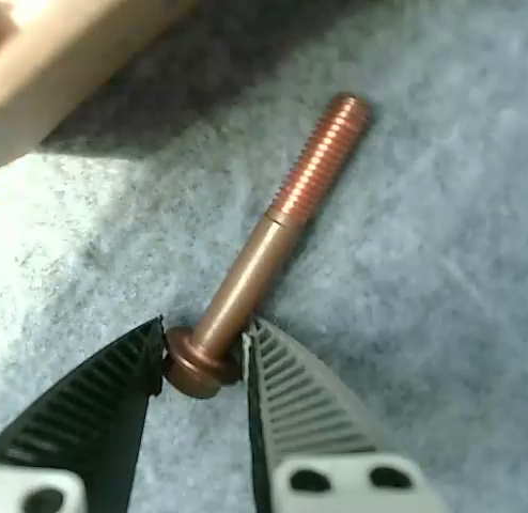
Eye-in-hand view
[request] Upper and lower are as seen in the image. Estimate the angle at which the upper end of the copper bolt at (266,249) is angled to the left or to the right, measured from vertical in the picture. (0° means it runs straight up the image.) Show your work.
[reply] Ends: upper (358,98); lower (181,391)
Result: To the right by 31°.
